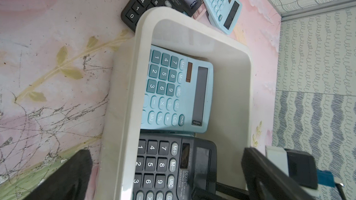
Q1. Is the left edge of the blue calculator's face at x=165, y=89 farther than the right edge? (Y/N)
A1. N

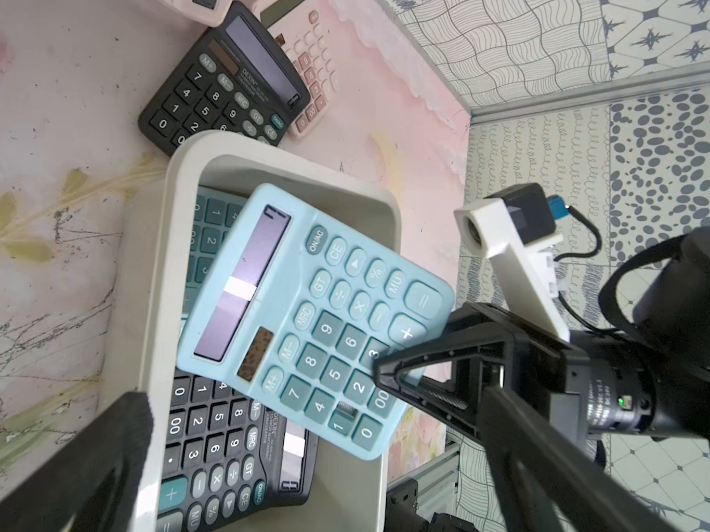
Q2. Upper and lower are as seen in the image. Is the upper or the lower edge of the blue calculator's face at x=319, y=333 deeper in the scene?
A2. lower

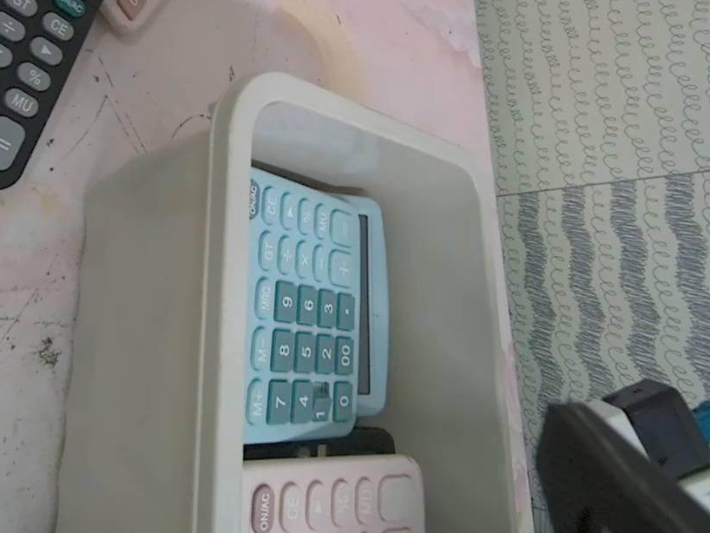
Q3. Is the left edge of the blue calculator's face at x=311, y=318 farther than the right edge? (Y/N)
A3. N

